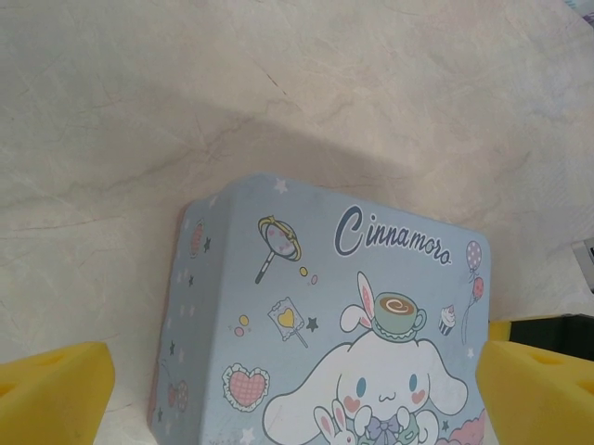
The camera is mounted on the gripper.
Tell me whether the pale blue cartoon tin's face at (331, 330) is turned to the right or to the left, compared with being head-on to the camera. Right
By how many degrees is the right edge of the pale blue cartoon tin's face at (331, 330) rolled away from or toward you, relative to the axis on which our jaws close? 33° away
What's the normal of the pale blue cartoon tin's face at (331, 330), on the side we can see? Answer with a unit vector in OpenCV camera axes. x=0.55, y=-0.06, z=-0.83
